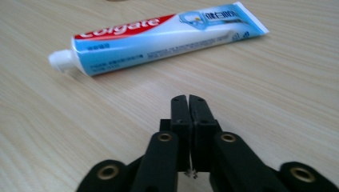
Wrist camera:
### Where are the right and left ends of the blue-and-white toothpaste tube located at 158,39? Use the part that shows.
267,14 and 50,63

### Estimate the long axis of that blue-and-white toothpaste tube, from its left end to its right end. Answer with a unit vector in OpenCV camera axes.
[0.94, -0.28, 0.21]

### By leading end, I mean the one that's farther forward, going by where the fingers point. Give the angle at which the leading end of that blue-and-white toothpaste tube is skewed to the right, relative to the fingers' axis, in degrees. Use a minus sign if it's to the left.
73

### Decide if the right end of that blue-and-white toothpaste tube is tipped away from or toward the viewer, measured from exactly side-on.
Away

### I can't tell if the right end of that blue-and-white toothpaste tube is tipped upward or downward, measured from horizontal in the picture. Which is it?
Up

